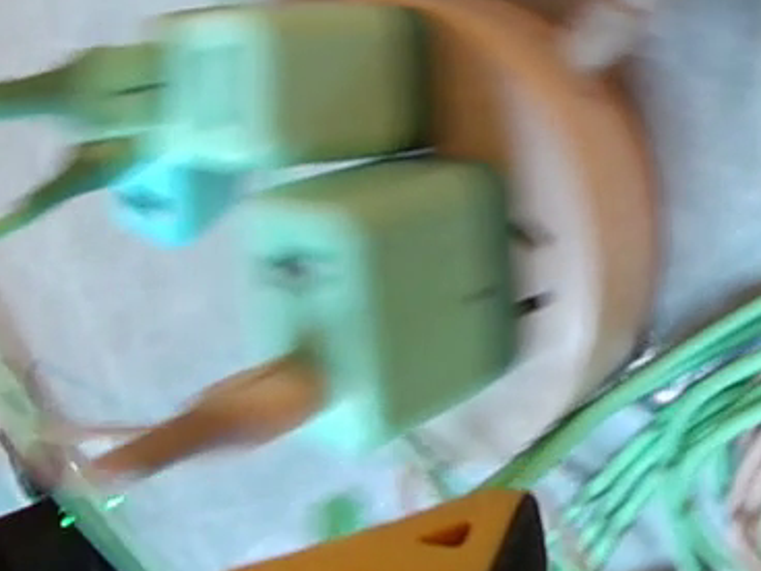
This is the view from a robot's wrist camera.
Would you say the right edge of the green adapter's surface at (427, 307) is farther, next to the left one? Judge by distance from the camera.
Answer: yes
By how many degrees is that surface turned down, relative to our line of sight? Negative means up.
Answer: 9
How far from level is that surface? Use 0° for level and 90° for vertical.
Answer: 89°
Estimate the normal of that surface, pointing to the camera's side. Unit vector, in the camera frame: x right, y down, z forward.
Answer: (0.72, 0.09, -0.69)
